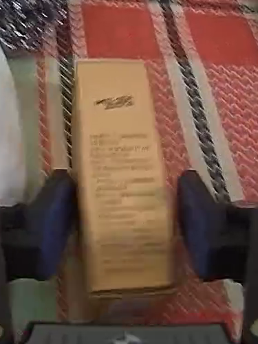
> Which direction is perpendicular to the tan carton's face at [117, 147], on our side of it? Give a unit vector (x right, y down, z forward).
(0.07, -0.51, -0.86)
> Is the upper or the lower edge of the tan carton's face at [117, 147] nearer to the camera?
lower
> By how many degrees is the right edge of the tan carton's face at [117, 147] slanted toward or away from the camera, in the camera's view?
3° away
